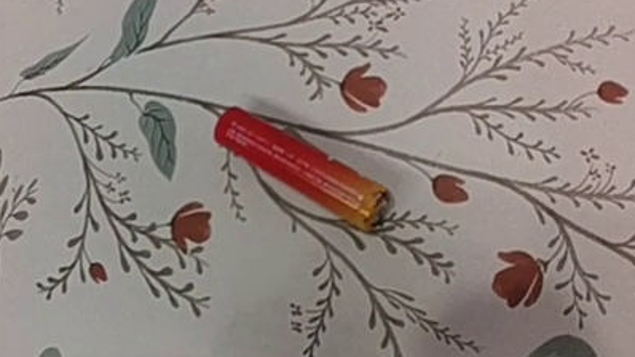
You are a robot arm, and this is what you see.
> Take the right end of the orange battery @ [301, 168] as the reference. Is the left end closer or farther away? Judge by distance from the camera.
farther away
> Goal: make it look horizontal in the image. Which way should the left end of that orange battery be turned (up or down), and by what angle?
turn it down by 30 deg
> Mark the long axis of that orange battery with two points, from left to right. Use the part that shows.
[218, 121] and [384, 217]
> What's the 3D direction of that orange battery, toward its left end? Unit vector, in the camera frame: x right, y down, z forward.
x=-0.82, y=-0.47, z=0.32
